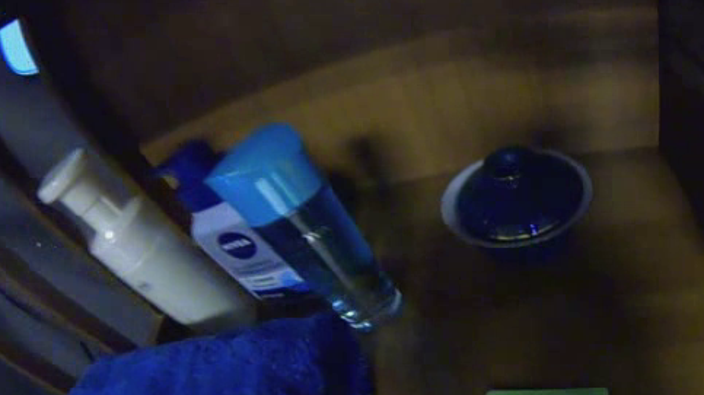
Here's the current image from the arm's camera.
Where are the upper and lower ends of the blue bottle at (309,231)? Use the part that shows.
(239,141) and (386,320)
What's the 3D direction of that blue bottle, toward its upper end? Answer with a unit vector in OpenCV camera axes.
x=-0.42, y=-0.71, z=-0.57
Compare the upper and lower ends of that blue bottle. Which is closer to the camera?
Upper
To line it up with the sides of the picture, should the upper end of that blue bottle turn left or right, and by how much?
Turn it 39 degrees right
